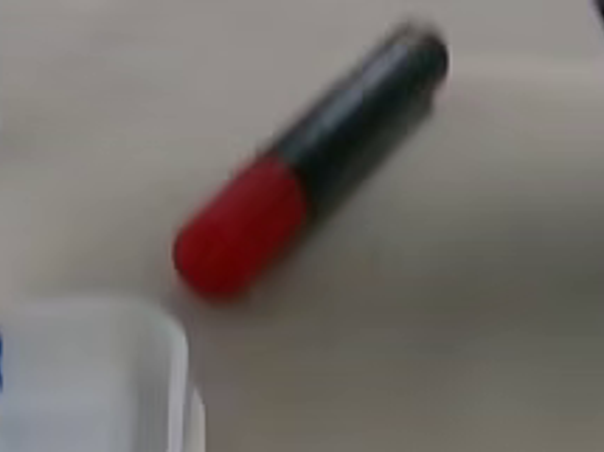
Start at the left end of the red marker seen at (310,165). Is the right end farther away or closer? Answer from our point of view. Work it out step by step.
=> Ends: right (441,39); left (187,283)
Axis, left to right (right, down, forward): [0.44, -0.43, 0.79]
Result: Farther away.
